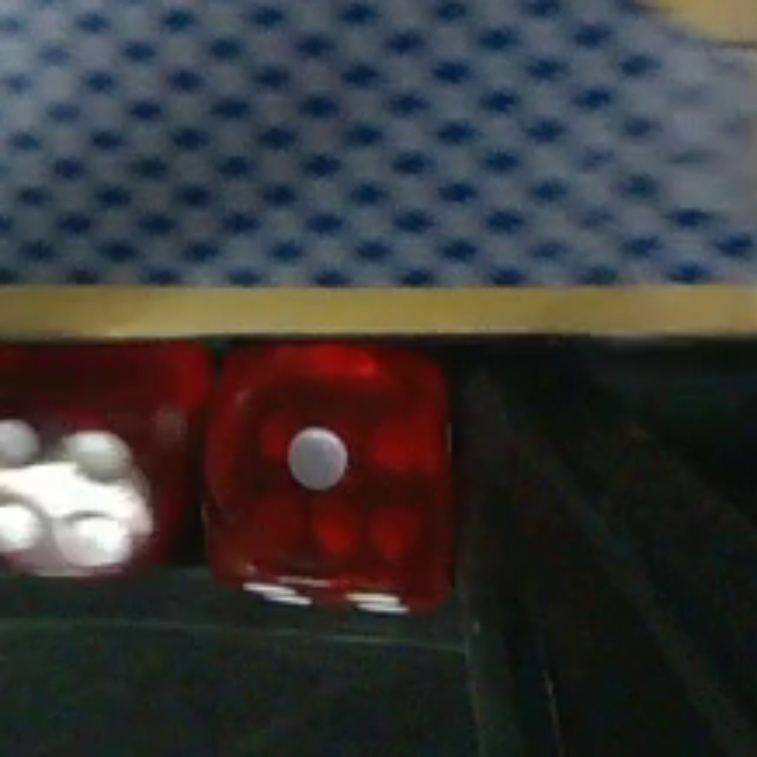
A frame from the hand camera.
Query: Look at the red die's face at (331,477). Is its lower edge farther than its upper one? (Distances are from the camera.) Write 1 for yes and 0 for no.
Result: 1
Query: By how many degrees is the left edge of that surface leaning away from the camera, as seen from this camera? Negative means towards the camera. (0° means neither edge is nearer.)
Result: 2
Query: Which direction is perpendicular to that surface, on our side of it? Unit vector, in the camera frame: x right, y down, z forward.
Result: [0.01, 0.35, -0.94]
